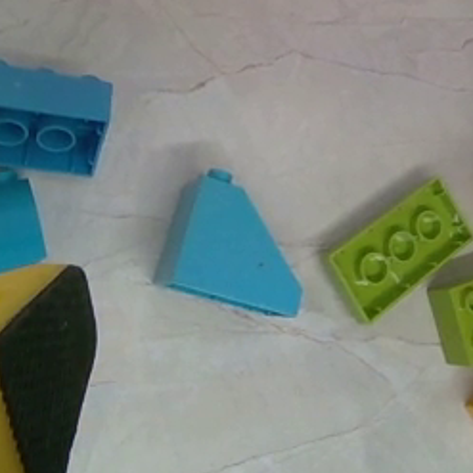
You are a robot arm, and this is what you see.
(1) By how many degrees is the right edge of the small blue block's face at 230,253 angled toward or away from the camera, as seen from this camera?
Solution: Away by 16°
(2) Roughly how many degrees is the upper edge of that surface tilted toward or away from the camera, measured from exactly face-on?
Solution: Away by 3°
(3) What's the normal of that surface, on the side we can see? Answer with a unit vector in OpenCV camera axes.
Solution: x=0.28, y=-0.07, z=-0.96
